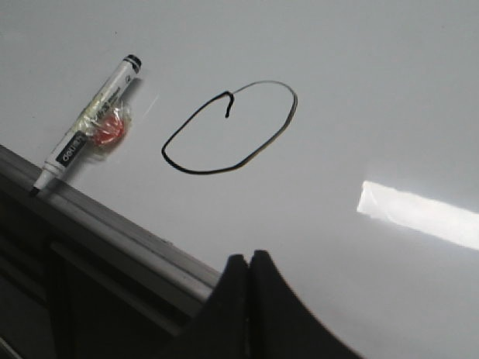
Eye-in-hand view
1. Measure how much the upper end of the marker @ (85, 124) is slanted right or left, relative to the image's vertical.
37 degrees right
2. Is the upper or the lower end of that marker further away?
upper
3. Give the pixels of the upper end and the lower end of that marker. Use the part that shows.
(136, 57) and (31, 196)
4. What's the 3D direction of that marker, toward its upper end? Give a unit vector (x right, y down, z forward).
(0.43, -0.83, 0.36)
